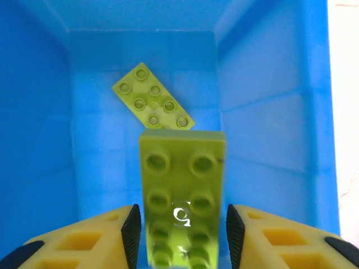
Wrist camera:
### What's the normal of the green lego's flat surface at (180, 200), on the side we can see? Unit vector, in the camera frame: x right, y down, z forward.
(-0.08, 0.34, -0.94)

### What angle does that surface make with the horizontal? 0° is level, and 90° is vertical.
23 degrees

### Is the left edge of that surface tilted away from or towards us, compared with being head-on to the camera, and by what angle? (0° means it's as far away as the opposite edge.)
away from us by 5 degrees

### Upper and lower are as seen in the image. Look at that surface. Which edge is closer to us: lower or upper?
the upper edge

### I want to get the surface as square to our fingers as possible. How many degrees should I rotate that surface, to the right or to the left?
turn it to the right by 4 degrees

